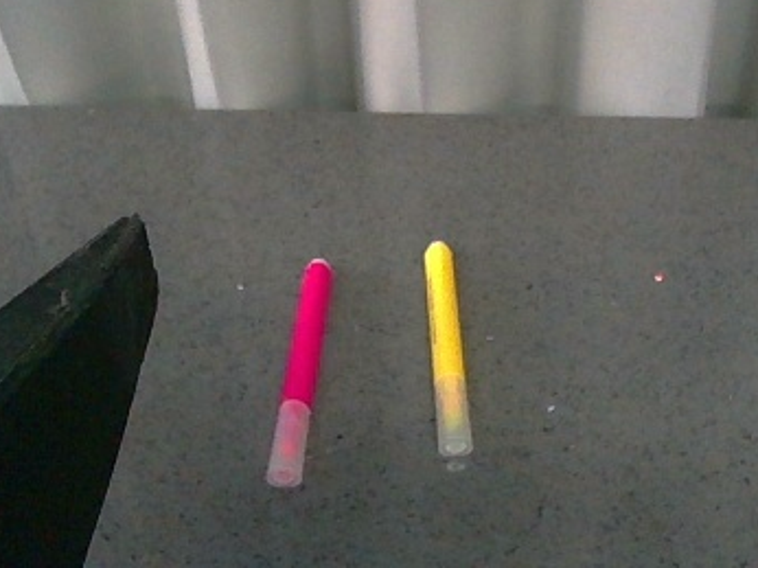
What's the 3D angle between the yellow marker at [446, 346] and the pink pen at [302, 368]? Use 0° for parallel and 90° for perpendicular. 5°.
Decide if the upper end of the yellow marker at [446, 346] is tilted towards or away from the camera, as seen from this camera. Away from the camera.
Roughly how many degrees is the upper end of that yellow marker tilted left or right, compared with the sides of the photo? 5° left.
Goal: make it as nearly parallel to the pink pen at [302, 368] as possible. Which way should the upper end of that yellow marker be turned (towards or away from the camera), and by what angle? Turn it 1° towards the camera.
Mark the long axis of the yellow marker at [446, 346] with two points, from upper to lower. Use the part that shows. [437, 242] and [455, 457]
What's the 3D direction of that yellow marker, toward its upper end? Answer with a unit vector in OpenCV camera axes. (0.00, -0.71, 0.71)
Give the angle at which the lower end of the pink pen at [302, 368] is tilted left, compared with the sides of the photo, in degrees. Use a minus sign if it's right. 10
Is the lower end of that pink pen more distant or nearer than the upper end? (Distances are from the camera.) Nearer.
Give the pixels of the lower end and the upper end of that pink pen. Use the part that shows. [280, 486] and [321, 259]
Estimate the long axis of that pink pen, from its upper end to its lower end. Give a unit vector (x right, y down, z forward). (-0.07, 0.73, -0.68)
